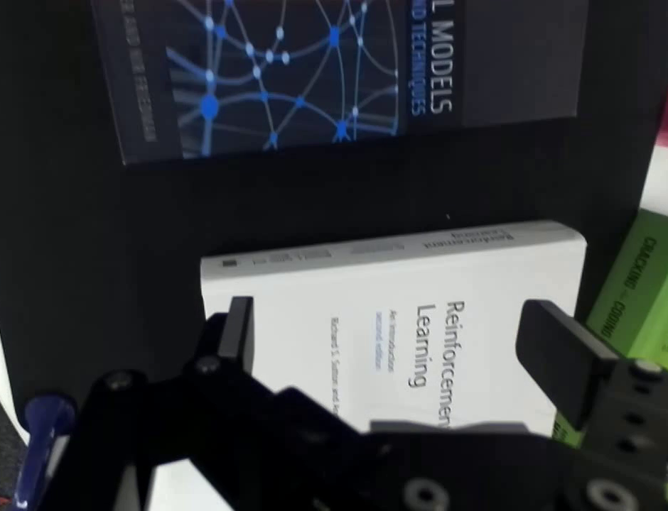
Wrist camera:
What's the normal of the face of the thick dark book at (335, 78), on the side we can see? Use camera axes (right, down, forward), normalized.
(0.23, 0.32, -0.92)
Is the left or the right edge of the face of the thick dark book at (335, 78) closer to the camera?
left
